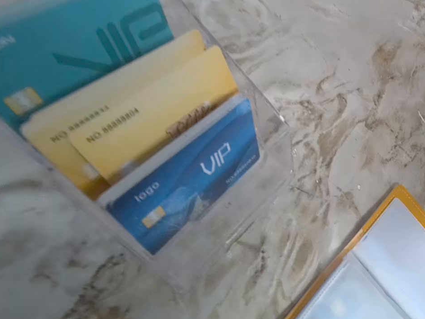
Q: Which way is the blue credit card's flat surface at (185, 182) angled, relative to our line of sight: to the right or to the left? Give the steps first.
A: Normal (right, down, forward): [0.66, 0.47, -0.58]
Result: right
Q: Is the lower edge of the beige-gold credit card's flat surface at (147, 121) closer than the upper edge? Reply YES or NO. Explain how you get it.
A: Normal (right, down, forward): [0.53, 0.23, -0.82]
Result: NO
